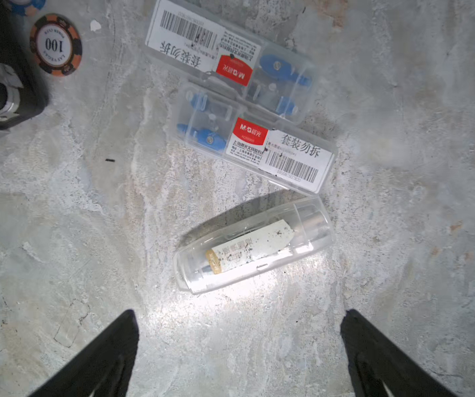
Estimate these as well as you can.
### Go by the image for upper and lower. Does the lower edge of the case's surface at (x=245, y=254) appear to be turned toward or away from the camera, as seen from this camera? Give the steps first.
Normal (right, down, forward): (-0.04, 0.17, -0.99)
Result: Away.

